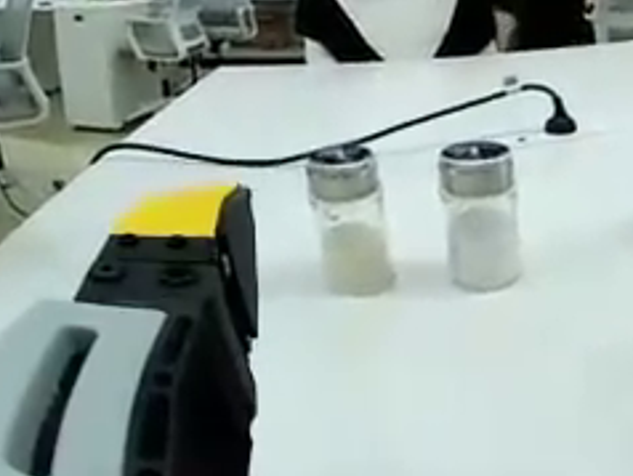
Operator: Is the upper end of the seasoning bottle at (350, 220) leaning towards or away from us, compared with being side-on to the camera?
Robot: towards
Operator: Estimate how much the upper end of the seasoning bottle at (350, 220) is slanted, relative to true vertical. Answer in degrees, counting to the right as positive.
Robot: 1
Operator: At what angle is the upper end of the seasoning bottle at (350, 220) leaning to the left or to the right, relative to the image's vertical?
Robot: 8° left
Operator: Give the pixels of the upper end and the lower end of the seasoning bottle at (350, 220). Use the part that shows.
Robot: (341, 145) and (362, 295)
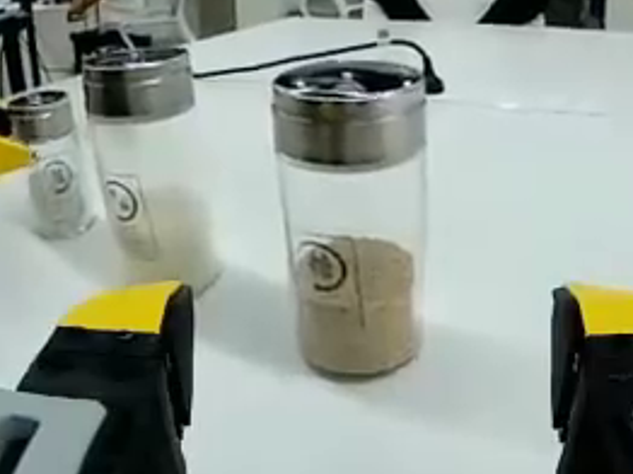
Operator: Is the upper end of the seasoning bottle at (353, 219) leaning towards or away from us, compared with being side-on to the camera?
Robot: towards
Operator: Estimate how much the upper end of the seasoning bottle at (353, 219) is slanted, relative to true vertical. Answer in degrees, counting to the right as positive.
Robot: -1
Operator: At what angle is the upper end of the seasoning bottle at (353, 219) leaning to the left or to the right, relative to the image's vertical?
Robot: 3° left
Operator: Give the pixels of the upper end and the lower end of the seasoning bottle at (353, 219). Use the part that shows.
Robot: (344, 62) and (363, 374)
